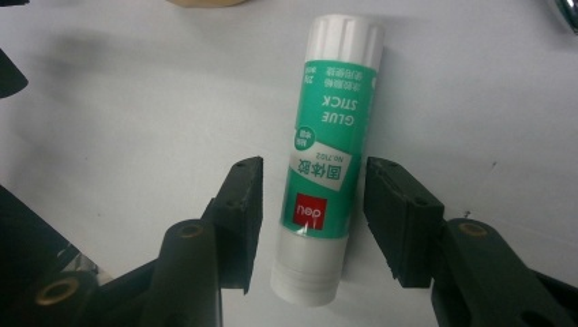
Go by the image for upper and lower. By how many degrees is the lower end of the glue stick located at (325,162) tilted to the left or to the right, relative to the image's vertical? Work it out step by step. Ends: lower (303,305); upper (347,15)
Result: 9 degrees left
